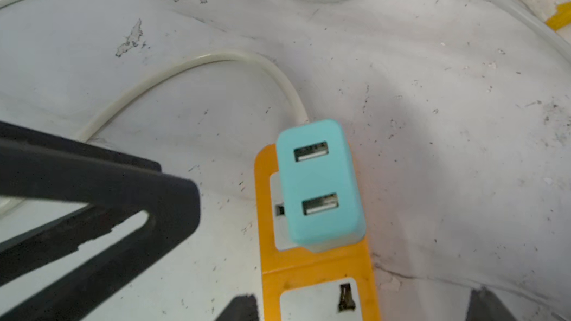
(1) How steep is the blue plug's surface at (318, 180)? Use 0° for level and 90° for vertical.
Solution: 1°
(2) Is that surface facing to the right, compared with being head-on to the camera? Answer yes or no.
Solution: No
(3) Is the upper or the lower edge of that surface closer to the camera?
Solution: The lower edge
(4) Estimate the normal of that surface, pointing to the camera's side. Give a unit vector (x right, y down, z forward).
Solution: [-0.24, -0.24, -0.94]
